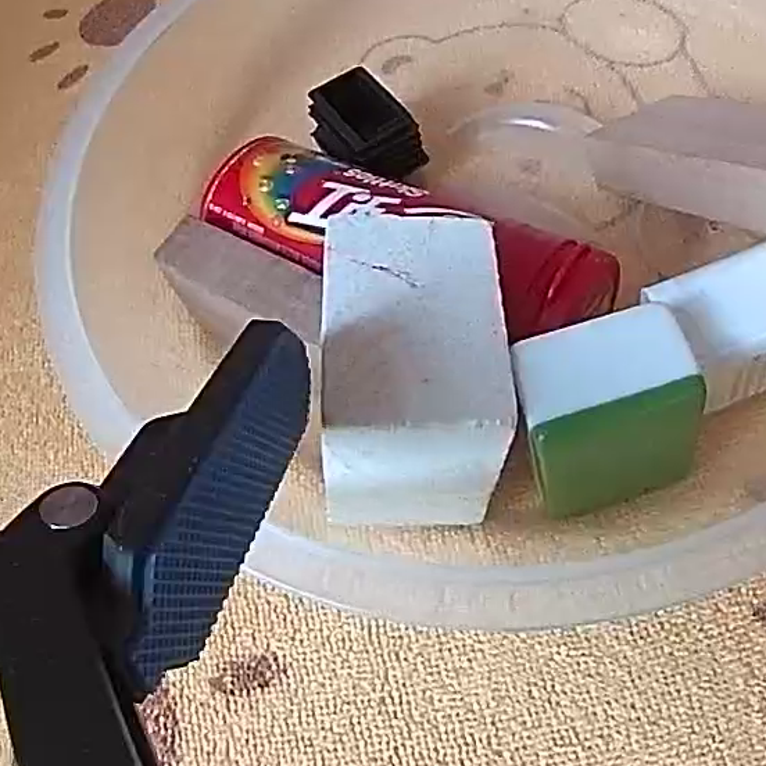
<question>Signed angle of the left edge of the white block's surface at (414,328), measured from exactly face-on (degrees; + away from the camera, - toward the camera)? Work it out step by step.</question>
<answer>Normal (right, down, forward): (-0.06, -0.48, -0.88)
Result: 2</answer>
